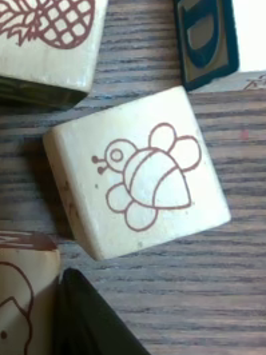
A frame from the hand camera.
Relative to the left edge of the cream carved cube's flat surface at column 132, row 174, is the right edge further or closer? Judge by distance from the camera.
Further
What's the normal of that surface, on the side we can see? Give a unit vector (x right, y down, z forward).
[0.26, 0.00, -0.96]
